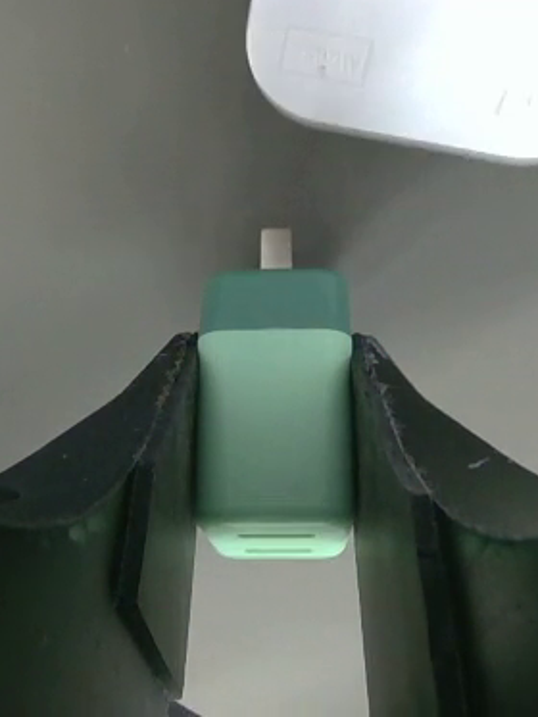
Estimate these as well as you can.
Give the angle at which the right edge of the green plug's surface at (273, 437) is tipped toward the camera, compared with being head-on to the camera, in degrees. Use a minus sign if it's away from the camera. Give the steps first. Normal (right, down, forward): (-0.07, -0.17, -0.98)
Result: 3
